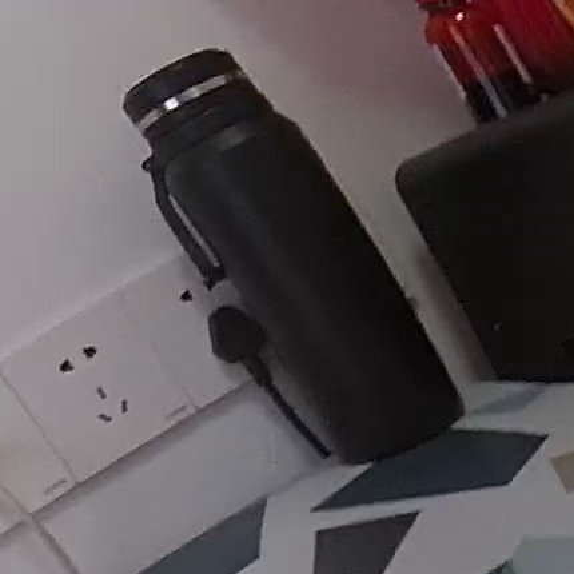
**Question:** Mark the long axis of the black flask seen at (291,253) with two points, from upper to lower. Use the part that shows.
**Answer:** (158,70) and (408,448)

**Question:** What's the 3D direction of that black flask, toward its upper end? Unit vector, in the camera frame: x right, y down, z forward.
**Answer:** [-0.50, -0.86, -0.02]

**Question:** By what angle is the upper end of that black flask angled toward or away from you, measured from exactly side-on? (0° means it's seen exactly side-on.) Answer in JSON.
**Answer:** {"direction": "none", "degrees": 0}

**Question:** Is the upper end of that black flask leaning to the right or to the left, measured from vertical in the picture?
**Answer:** left

